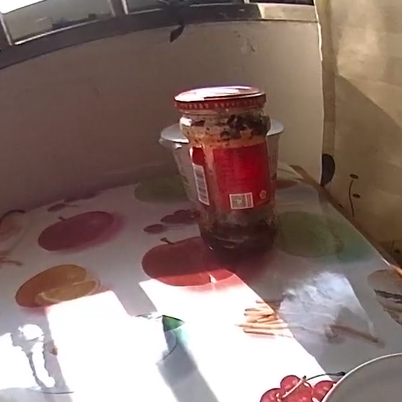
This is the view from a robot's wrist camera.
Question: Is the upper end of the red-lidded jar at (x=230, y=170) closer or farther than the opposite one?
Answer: Closer.

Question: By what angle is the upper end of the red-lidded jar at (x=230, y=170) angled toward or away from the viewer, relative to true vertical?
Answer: Away by 1°.

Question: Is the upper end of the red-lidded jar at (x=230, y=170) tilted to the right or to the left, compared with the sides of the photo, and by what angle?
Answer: Left by 5°.

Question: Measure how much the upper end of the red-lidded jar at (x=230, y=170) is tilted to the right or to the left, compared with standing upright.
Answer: Right by 2°.

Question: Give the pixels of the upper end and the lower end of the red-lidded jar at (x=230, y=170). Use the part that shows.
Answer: (x=221, y=86) and (x=236, y=255)

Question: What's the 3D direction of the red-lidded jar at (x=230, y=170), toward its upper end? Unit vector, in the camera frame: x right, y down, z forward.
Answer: (-0.08, -0.92, -0.37)

